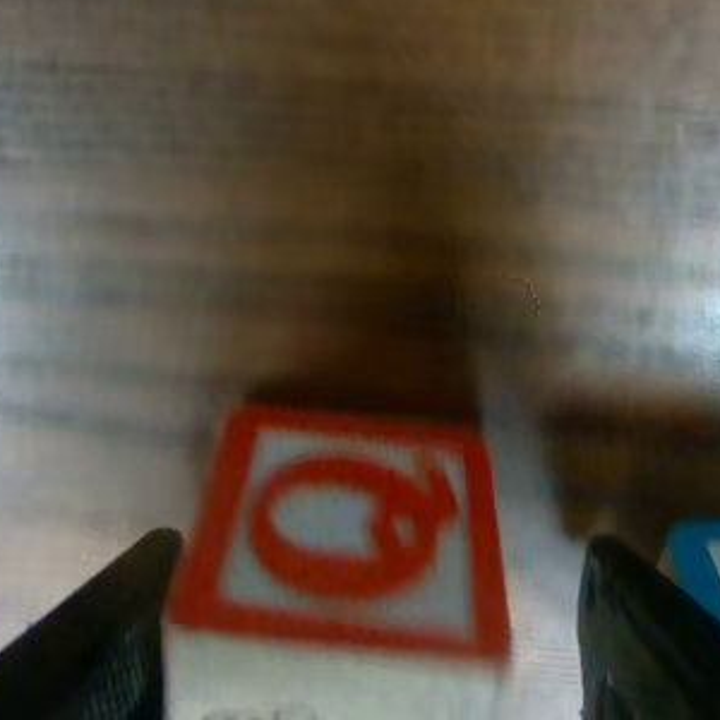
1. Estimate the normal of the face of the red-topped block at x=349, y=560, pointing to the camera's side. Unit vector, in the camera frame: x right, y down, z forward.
x=0.07, y=-0.74, z=-0.67
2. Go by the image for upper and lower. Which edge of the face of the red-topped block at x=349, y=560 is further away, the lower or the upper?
the upper edge
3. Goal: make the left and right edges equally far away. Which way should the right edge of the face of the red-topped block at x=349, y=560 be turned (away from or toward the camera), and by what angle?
turn it 4° toward the camera
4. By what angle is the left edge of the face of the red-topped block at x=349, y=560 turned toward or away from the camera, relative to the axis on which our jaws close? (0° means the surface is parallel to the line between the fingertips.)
5° toward the camera
